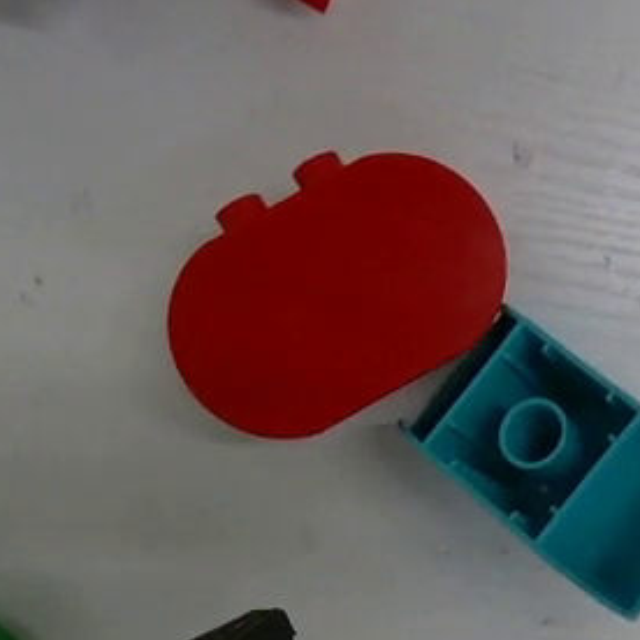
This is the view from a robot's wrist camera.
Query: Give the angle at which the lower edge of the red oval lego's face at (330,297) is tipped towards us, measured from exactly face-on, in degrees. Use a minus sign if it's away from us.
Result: 3
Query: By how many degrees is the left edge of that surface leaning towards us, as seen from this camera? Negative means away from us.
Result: -8
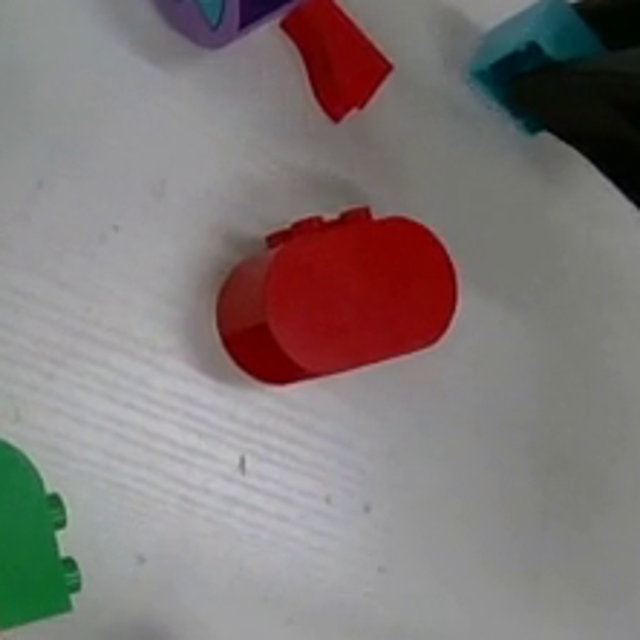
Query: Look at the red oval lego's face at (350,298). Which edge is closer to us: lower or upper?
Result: The lower edge.
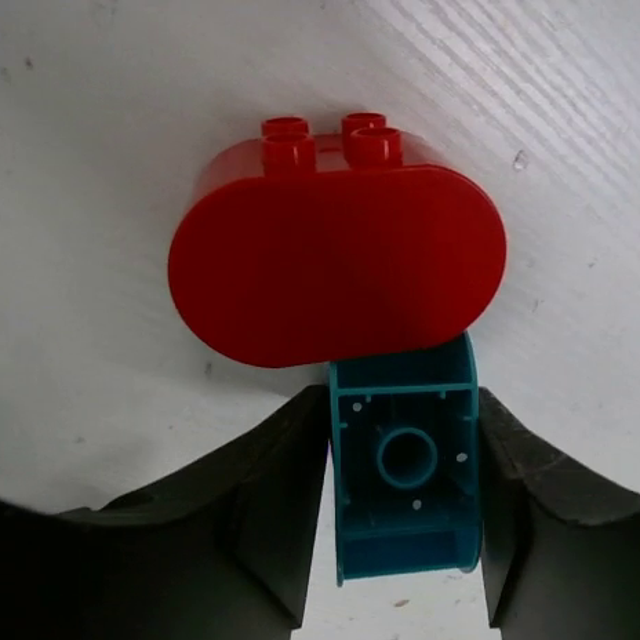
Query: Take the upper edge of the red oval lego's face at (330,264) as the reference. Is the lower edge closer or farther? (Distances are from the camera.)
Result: Farther.
